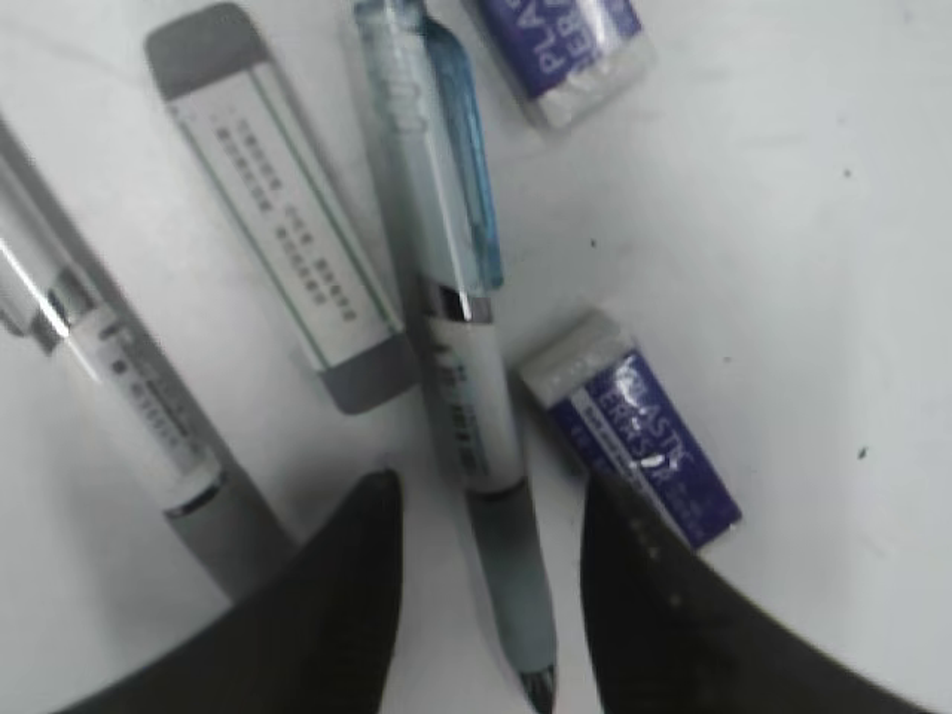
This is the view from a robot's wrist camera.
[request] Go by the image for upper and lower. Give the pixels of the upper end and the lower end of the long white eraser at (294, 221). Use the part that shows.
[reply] (183, 15) and (389, 399)
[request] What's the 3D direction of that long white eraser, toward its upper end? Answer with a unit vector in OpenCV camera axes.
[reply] (-0.41, -0.85, -0.33)
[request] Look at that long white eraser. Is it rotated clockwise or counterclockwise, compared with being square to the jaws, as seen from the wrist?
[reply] Counterclockwise
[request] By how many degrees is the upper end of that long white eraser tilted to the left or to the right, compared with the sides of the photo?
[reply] 28° to the left
